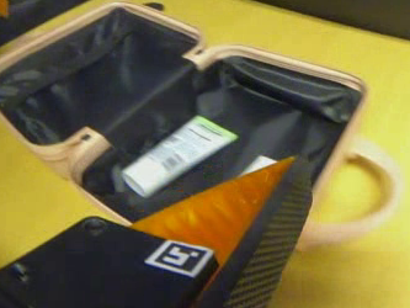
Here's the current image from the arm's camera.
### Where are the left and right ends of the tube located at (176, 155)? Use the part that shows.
(129, 187) and (224, 121)

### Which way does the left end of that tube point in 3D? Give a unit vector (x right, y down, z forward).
x=-0.67, y=0.56, z=-0.48

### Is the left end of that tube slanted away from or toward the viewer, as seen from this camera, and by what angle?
26 degrees toward the viewer

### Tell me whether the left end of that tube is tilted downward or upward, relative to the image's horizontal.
downward

